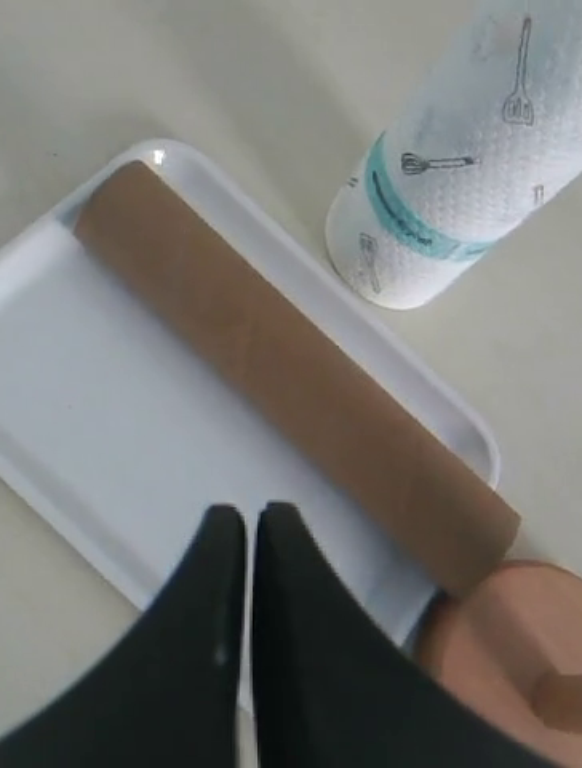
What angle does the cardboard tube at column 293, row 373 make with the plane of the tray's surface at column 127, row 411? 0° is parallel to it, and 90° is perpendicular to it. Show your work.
Ends: left column 98, row 189; right column 496, row 565
Axis, right to left (right, down, forward): (-0.72, -0.68, 0.08)
Other normal: (0.35, -0.30, -0.89)
Result: 7 degrees
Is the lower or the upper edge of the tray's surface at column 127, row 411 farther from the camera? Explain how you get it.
Normal (right, down, forward): (0.35, -0.30, -0.89)
Result: Upper
